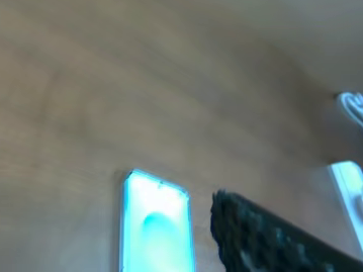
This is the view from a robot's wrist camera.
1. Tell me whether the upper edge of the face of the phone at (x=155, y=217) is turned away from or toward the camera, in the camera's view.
Away
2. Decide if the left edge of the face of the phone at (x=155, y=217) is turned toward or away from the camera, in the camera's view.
Toward
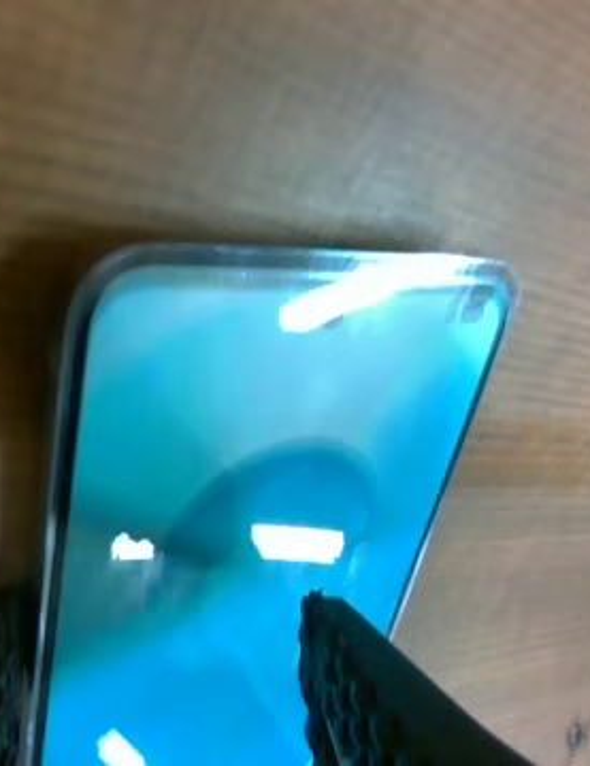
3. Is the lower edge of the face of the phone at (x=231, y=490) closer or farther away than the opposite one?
Farther away
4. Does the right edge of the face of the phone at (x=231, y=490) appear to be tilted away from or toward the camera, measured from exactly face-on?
Away
